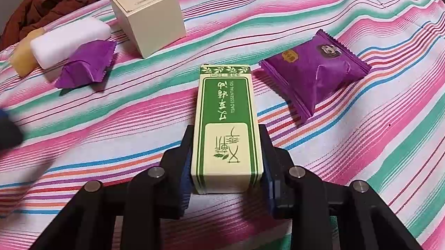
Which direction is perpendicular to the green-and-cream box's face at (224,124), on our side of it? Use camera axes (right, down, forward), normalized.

(-0.04, -0.54, -0.84)

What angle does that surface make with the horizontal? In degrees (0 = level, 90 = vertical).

4 degrees

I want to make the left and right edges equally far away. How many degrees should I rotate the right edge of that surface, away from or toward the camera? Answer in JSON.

{"turn": "away", "degrees": 2}

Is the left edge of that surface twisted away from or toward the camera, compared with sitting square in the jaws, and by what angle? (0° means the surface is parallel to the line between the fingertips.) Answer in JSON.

{"direction": "away", "degrees": 2}

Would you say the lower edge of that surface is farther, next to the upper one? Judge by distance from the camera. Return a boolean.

false

